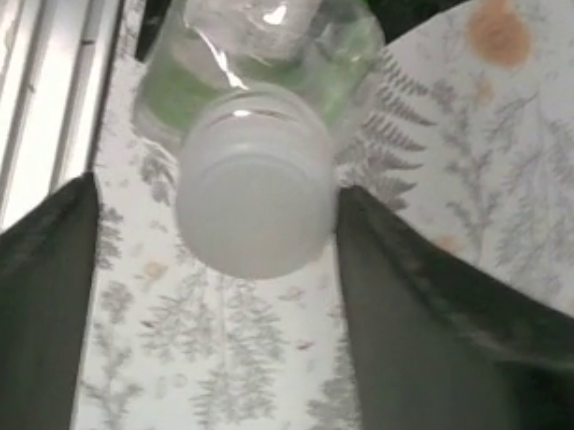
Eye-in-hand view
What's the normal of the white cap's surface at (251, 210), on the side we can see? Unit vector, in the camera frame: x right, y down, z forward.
x=0.08, y=0.54, z=-0.84
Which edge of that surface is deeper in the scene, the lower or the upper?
lower
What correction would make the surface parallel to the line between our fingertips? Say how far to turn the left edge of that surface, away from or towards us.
turn it away from us by 1°
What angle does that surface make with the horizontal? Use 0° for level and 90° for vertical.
43°
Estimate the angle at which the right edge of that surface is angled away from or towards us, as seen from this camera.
away by 3°
